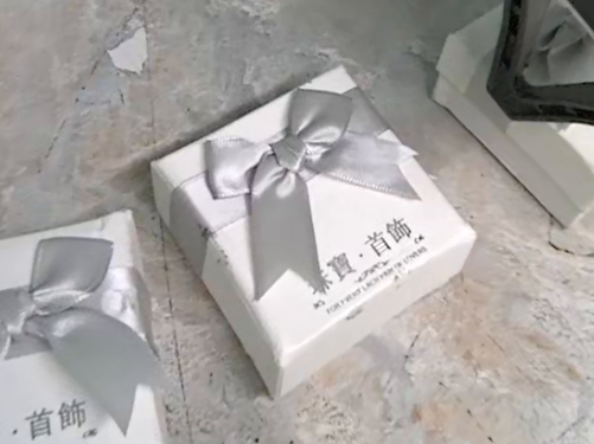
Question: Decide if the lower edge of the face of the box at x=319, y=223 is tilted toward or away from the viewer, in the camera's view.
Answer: Toward

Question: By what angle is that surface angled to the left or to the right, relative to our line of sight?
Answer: Right by 7°

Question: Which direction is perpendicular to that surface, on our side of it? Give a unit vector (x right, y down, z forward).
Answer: x=0.08, y=-0.44, z=-0.90

